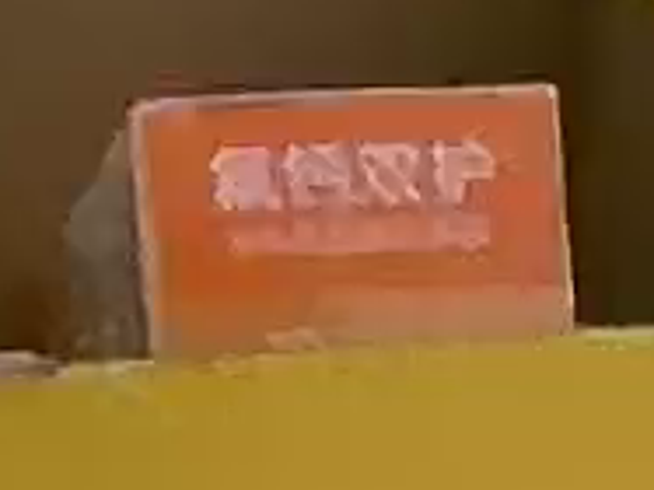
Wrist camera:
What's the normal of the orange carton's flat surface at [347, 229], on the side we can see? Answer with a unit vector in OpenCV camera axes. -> [0.19, -0.17, -0.97]
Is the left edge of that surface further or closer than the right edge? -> closer
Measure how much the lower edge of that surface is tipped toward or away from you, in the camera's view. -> 10° toward
